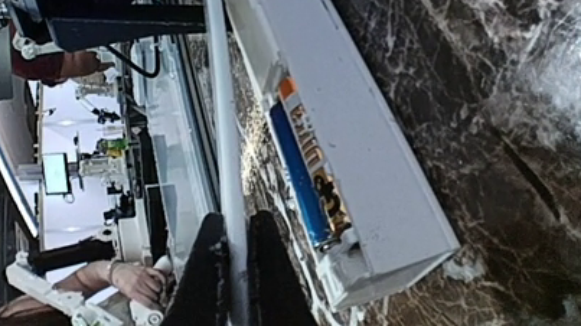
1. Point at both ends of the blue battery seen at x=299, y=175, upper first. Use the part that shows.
x=273, y=104 and x=325, y=246
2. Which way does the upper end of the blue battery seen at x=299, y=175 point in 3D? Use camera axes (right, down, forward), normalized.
[-0.27, -0.76, 0.60]
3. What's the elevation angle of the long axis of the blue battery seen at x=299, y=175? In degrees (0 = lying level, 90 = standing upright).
4°
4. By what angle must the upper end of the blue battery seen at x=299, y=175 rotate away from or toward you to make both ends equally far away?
Turn it 36° toward me
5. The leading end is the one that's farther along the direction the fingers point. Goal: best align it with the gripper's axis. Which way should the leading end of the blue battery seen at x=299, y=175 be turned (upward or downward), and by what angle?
Turn it 4° downward
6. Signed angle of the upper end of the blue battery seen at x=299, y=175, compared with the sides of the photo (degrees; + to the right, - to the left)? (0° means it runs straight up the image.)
-20
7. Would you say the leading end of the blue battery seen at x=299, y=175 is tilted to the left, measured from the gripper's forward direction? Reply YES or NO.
YES
